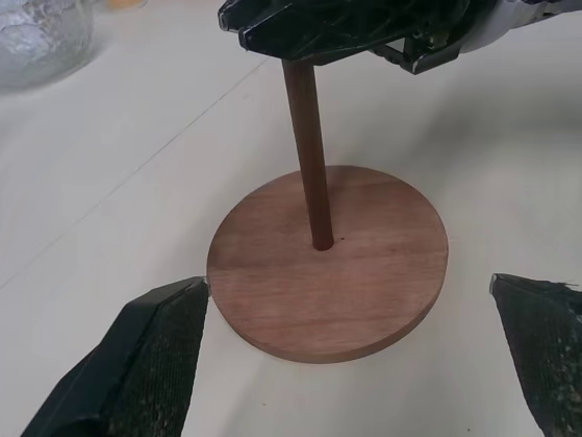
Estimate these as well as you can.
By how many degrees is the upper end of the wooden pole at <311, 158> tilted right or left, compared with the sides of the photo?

Left by 8°.

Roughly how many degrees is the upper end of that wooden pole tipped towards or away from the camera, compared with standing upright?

Towards the camera by 4°.

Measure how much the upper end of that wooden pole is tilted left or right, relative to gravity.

Right by 2°.

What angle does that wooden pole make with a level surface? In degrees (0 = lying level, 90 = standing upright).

85°.

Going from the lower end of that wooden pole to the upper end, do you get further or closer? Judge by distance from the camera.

Closer.

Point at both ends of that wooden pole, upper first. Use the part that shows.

<298, 58> and <324, 250>

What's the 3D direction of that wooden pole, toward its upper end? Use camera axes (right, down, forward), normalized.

(-0.14, -0.64, -0.76)

